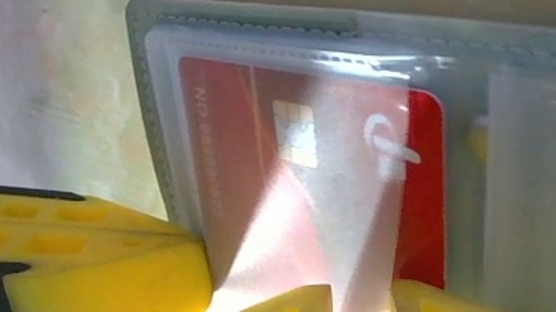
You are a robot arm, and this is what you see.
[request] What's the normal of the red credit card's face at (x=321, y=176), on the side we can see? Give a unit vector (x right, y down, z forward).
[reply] [-0.68, 0.35, -0.64]
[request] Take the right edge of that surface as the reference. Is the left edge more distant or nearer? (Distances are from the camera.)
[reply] More distant.
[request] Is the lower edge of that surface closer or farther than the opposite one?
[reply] Farther.
